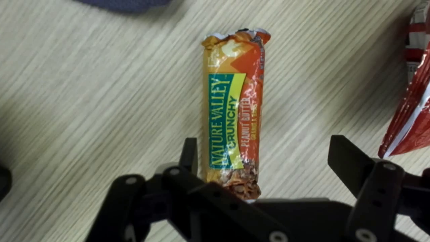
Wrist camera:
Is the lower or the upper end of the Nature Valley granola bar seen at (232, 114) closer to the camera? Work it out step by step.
Ends: upper (233, 28); lower (231, 198)
Axis, lower to upper (right, down, forward): [-0.01, -0.98, -0.19]
Result: the upper end
